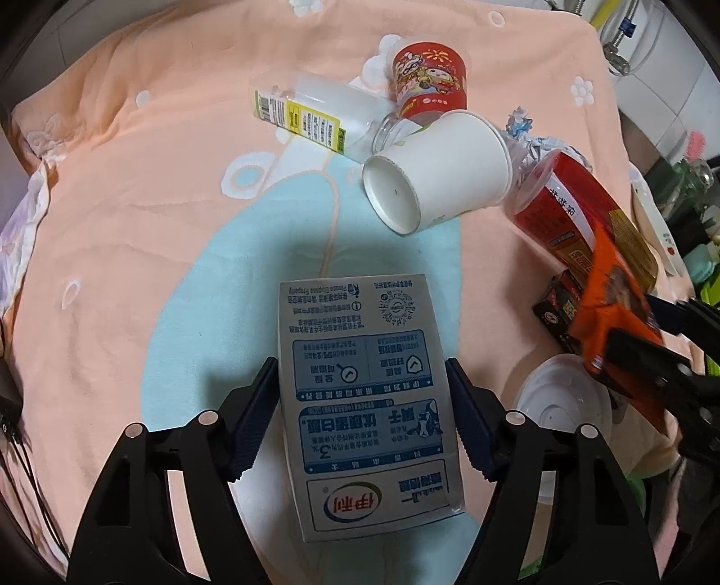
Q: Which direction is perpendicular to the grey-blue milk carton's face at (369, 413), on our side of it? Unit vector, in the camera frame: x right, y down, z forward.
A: x=0.11, y=-0.42, z=-0.90
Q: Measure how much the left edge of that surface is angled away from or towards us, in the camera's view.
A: Towards us by 8°.
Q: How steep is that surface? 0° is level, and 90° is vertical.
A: 1°.
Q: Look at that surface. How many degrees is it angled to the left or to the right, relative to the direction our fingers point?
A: To the right by 7°.
